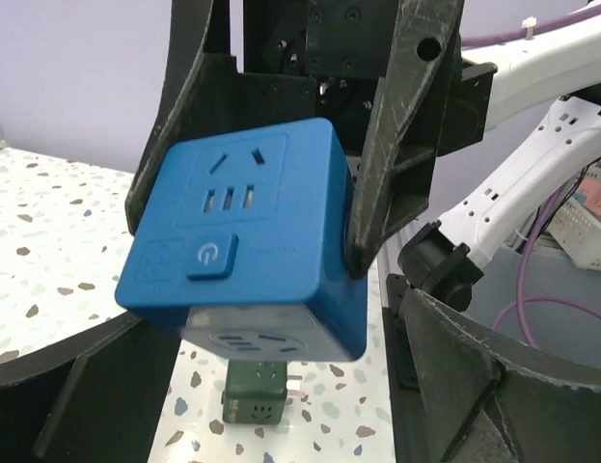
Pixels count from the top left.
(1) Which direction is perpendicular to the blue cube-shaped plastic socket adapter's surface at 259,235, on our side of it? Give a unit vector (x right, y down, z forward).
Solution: (-0.32, -0.51, -0.80)
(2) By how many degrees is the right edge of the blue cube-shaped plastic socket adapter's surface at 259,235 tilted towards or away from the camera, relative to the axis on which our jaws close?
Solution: towards the camera by 18 degrees
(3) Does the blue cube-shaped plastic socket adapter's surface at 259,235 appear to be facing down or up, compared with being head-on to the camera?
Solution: up
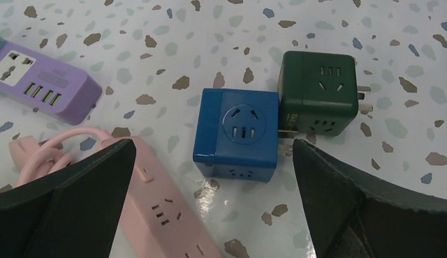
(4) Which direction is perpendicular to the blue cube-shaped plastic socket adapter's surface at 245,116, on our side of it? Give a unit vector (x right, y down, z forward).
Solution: (-0.06, -0.31, -0.95)
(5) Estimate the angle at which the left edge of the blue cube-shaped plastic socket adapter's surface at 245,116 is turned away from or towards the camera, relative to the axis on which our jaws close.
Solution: away from the camera by 4 degrees
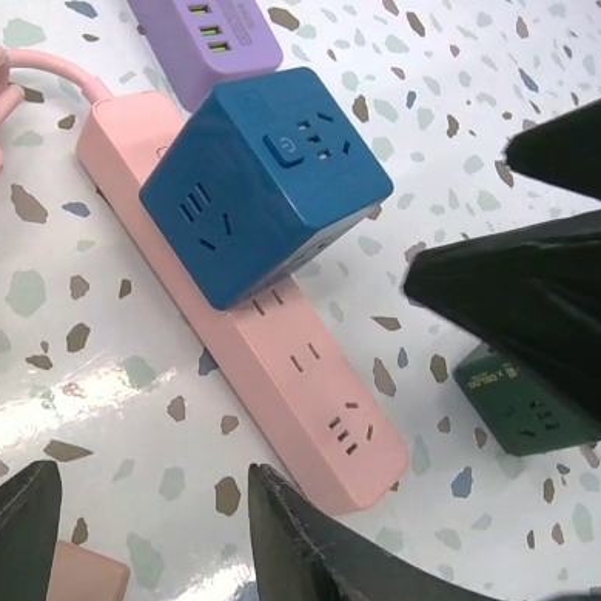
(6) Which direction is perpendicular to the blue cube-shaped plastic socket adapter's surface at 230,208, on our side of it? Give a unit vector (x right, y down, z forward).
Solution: (-0.51, 0.38, -0.77)
